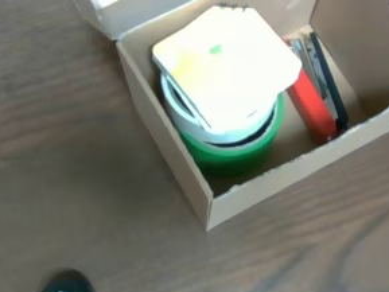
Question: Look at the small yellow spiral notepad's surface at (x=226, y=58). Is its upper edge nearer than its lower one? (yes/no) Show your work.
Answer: Normal (right, down, forward): x=-0.09, y=-0.45, z=-0.89
Result: No.

